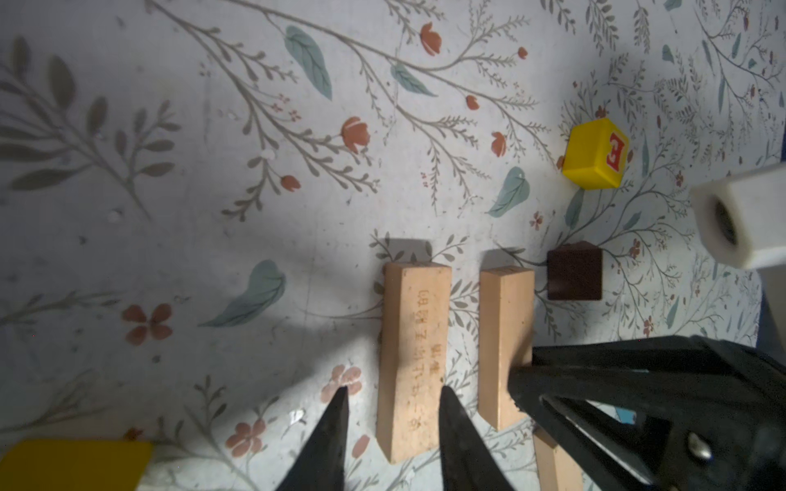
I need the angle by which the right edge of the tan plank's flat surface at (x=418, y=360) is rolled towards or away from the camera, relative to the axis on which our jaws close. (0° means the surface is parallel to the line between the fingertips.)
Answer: away by 27 degrees
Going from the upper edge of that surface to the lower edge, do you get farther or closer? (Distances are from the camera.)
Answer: farther
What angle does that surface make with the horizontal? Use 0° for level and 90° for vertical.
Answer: 1 degree
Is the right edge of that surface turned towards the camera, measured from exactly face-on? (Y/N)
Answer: N
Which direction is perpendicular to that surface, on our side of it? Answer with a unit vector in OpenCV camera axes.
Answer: [0.46, 0.10, -0.88]
